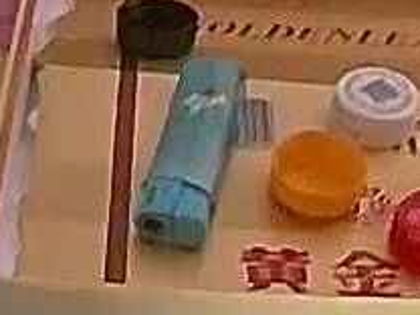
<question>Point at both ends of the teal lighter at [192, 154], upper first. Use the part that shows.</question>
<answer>[217, 57] and [166, 251]</answer>
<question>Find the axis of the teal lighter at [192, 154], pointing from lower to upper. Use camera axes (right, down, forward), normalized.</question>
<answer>(0.16, -0.65, 0.75)</answer>
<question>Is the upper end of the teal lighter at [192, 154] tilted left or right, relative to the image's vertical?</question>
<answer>Right.</answer>
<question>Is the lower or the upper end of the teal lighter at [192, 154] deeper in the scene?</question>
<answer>Upper.</answer>
